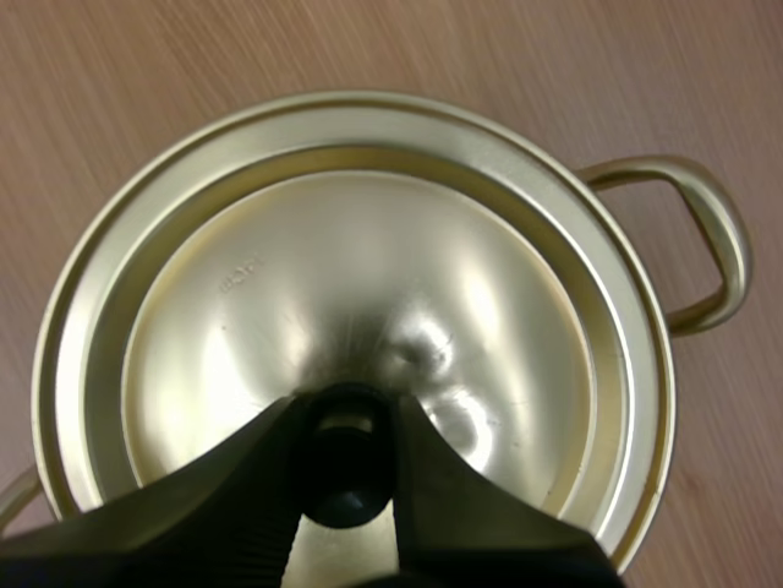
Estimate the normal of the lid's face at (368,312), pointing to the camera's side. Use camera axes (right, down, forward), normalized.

x=0.01, y=0.06, z=-1.00

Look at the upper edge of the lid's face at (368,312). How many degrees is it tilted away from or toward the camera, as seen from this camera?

6° toward.

